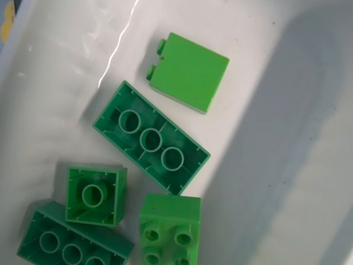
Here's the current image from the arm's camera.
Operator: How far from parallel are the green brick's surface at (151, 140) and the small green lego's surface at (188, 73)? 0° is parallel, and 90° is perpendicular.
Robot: 4°.
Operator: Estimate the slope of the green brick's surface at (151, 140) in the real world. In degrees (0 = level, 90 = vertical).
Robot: 4°.
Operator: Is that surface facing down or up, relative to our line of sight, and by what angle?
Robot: 0°.
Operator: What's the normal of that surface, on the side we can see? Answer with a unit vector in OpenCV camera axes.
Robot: x=-0.05, y=-0.04, z=-1.00
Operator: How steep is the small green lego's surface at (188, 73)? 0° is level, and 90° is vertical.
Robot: 1°.
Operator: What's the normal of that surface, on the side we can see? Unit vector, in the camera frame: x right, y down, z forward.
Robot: x=-0.10, y=0.00, z=-1.00
